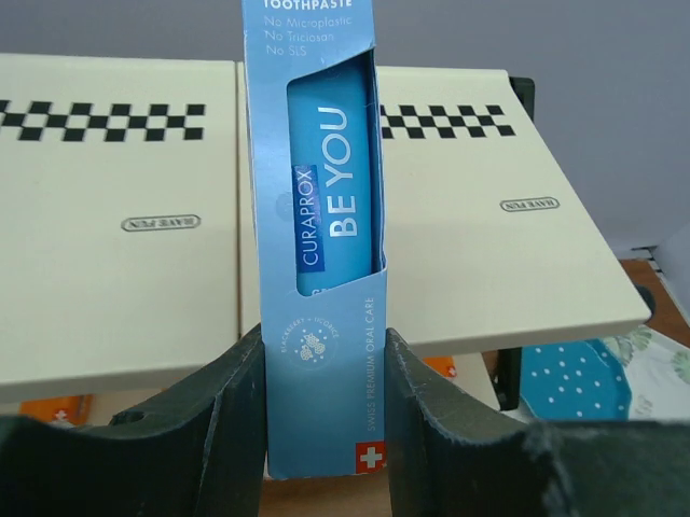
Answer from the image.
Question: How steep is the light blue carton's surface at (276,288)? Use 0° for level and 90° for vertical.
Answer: 37 degrees

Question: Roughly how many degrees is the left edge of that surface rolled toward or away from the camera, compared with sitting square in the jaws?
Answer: 6 degrees toward the camera

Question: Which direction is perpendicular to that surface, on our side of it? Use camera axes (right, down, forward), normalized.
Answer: x=0.11, y=0.04, z=-0.99

